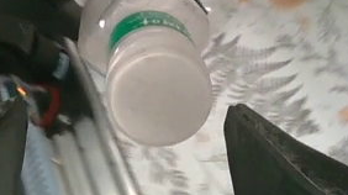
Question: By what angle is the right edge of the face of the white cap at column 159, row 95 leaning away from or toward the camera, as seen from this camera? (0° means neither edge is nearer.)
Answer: 4° away

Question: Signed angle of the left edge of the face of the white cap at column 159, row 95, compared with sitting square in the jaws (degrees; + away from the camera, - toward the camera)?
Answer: -1

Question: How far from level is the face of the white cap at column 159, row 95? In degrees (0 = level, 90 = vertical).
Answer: 50°

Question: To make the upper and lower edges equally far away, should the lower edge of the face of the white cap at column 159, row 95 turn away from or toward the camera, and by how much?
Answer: Turn it 18° toward the camera

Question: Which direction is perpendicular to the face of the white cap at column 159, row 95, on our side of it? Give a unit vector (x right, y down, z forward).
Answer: x=0.10, y=0.31, z=-0.95

